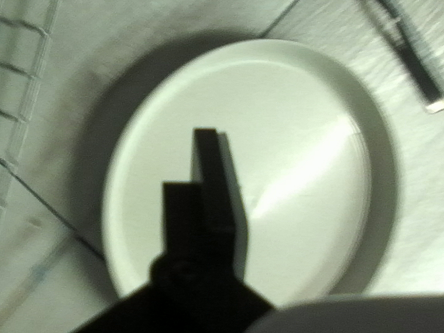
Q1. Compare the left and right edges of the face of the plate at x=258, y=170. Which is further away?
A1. right

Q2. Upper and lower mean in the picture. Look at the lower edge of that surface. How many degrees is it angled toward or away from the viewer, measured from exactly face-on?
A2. away by 14 degrees

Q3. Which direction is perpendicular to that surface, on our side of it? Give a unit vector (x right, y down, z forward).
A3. (0.45, 0.20, -0.87)

